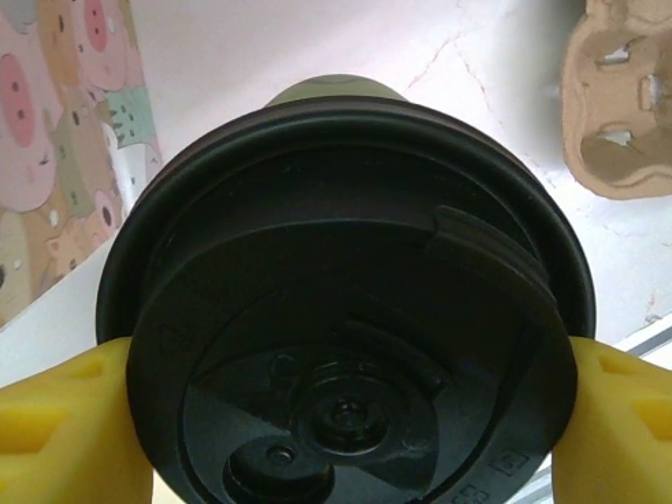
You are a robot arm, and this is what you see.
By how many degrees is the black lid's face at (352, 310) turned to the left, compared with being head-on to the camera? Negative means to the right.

-2

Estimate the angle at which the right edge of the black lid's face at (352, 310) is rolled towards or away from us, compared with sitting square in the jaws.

away from us by 1 degree

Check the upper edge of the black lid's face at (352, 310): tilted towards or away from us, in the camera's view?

towards us

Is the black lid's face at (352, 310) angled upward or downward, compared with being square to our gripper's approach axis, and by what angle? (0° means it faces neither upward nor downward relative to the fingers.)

upward by 4 degrees

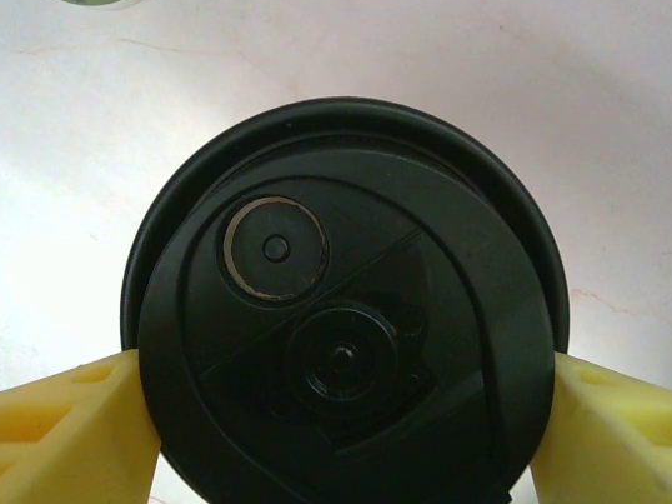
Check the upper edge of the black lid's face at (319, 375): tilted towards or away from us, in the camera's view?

towards us

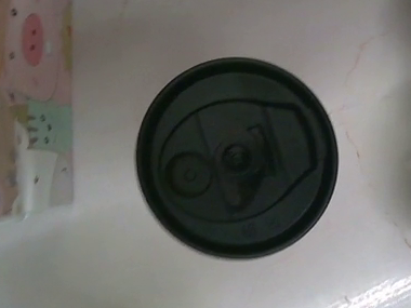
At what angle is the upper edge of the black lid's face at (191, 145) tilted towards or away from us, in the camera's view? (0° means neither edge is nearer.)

away from us by 2 degrees

